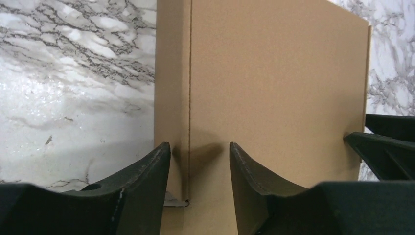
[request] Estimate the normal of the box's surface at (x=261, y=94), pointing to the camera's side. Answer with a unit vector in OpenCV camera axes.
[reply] [0.51, 0.03, -0.86]
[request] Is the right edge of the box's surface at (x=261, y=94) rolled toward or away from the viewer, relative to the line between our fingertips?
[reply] away from the viewer
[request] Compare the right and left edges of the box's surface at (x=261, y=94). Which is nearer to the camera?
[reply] the left edge
